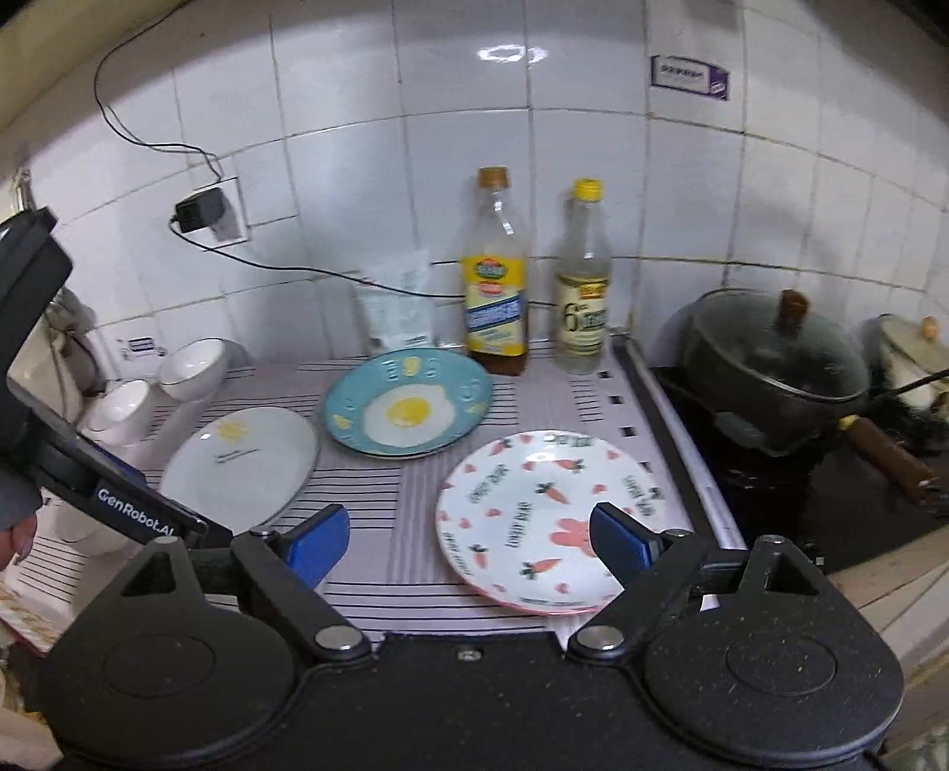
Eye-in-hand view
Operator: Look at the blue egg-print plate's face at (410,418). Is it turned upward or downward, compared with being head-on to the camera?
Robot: Up.
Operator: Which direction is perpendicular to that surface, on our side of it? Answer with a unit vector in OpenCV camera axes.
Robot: x=-0.07, y=-0.80, z=-0.60
